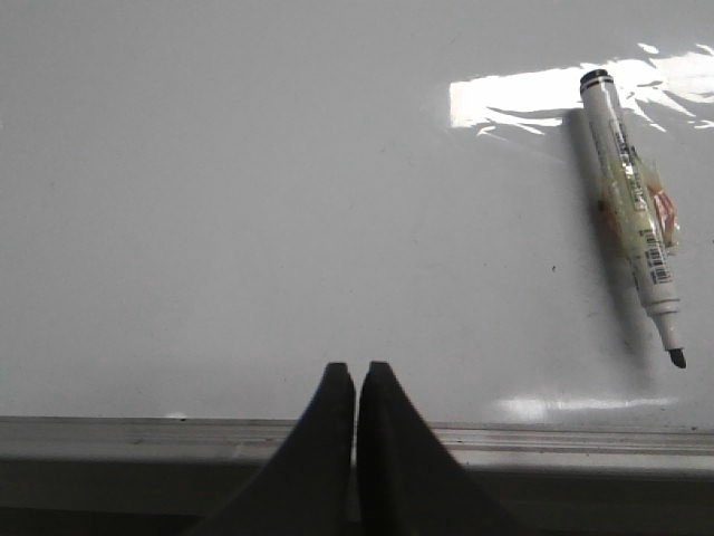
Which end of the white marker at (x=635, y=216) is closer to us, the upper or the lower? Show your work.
Ends: lower (x=680, y=368); upper (x=592, y=71)
Axis, upper to lower (right, down, forward): (0.13, 0.96, -0.26)
Result: Lower

